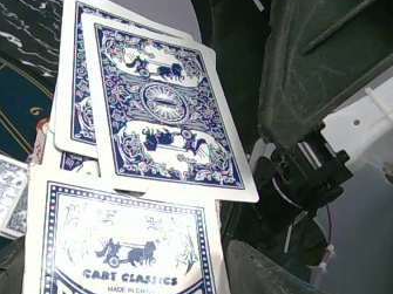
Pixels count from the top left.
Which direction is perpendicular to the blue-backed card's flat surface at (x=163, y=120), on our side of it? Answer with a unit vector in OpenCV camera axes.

[0.49, -0.62, -0.62]

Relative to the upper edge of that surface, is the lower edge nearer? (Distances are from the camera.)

Yes

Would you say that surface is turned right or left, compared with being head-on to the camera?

Right

